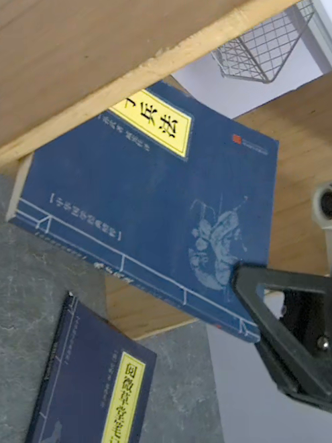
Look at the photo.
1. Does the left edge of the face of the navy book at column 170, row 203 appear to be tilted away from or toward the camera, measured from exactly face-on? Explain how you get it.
Normal (right, down, forward): [0.57, -0.16, -0.80]
Result: toward
